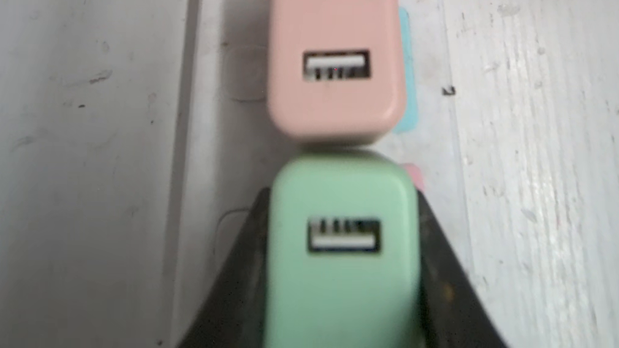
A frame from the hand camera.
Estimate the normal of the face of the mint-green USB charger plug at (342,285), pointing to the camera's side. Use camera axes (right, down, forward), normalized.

x=-0.06, y=0.13, z=-0.99

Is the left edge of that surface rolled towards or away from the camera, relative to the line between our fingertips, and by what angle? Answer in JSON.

{"direction": "none", "degrees": 0}

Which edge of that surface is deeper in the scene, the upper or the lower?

lower

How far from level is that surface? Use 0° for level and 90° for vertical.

4°

